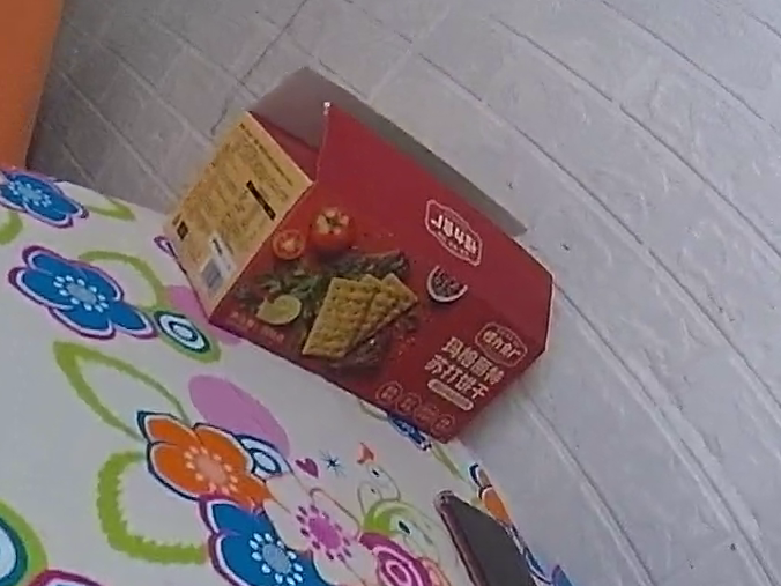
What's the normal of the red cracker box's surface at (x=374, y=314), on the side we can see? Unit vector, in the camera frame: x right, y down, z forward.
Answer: x=0.38, y=0.52, z=-0.76
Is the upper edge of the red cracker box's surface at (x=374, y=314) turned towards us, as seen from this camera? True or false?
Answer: true
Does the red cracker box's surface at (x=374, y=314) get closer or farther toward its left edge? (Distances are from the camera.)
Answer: closer
